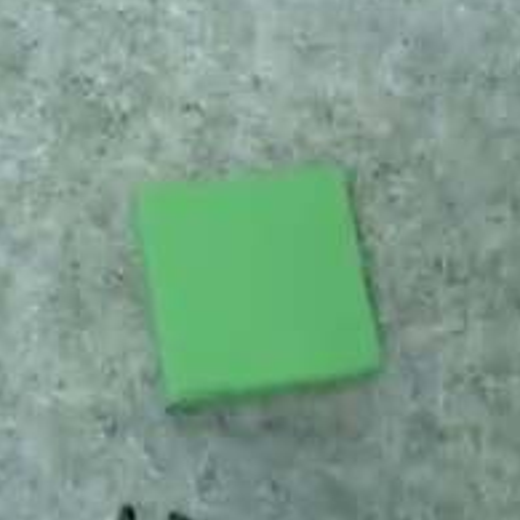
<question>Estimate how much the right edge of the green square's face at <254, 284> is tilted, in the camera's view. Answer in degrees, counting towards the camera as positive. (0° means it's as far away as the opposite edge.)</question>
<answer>-10</answer>
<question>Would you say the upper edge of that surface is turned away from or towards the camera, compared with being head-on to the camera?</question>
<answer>Away.</answer>
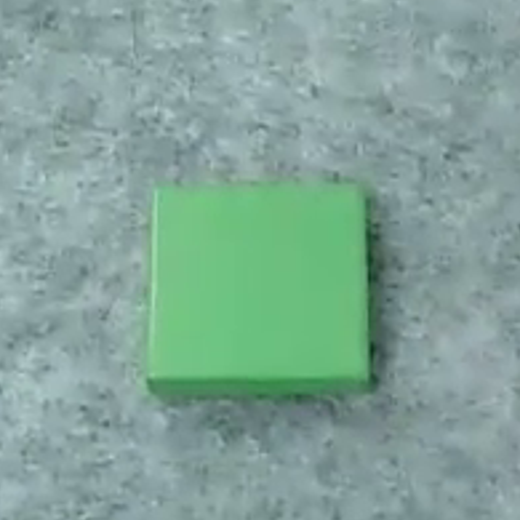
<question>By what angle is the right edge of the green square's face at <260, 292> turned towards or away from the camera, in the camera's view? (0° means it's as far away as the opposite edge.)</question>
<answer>Towards by 4 deg.</answer>
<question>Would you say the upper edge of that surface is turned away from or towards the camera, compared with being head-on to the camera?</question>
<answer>Away.</answer>
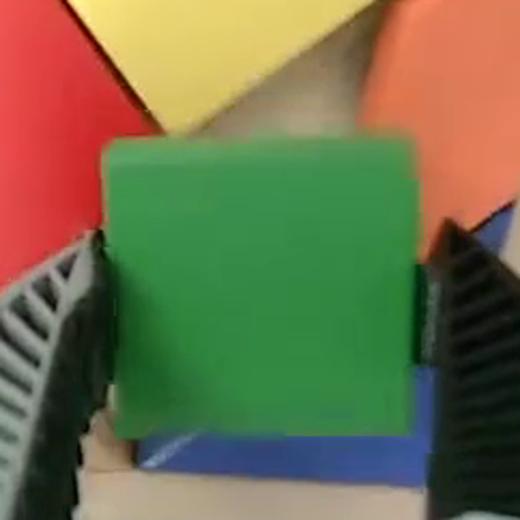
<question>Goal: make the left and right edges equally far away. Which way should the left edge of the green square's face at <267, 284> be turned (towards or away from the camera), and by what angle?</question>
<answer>Turn it away from the camera by 2 deg.</answer>
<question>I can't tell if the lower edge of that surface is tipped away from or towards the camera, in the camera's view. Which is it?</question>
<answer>Away.</answer>
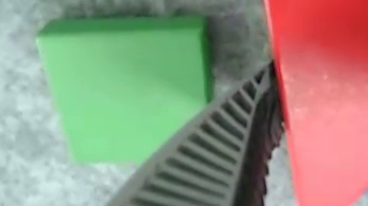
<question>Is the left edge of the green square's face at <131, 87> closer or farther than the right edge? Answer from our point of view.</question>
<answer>Farther.</answer>
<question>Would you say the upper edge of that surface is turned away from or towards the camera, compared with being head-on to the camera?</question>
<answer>Towards.</answer>
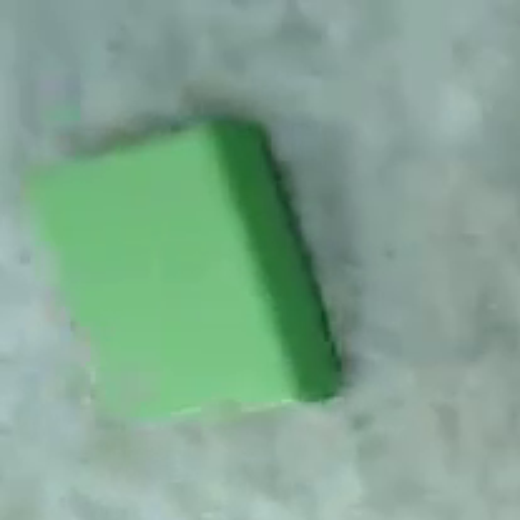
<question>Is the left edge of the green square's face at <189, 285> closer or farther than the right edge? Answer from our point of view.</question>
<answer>Farther.</answer>
